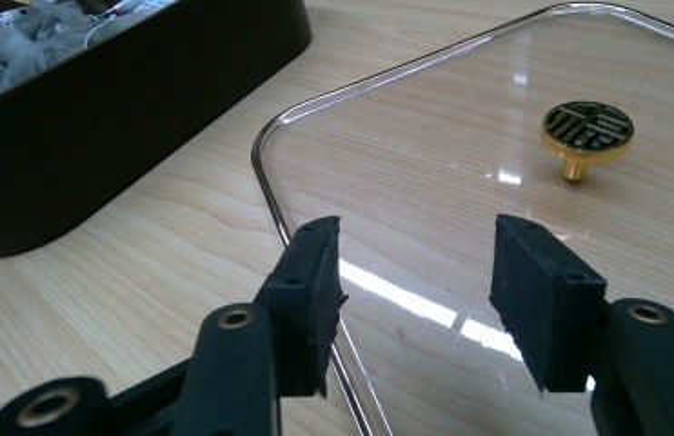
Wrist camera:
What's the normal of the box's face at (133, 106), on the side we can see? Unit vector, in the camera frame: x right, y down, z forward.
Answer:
[0.78, 0.37, -0.50]
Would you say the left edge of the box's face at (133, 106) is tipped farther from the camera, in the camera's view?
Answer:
No
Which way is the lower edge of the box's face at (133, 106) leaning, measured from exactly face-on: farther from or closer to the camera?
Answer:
Farther from the camera
